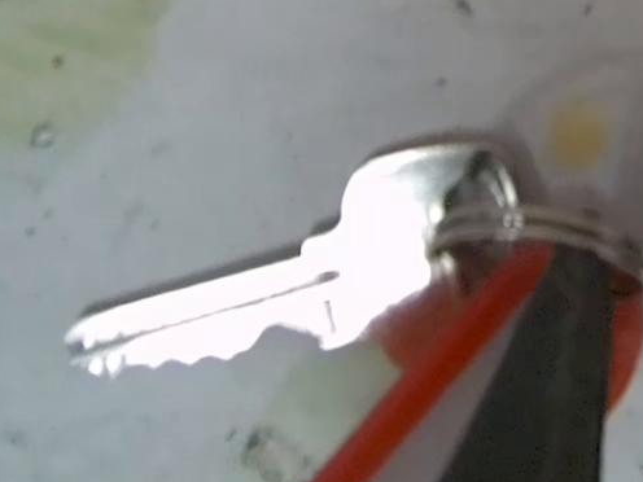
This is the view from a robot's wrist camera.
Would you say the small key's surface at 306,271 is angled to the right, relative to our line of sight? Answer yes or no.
No.
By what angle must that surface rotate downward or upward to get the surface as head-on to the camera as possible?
Turn it up by 39°.
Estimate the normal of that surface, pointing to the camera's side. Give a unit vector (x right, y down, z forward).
(-0.26, 0.59, -0.77)
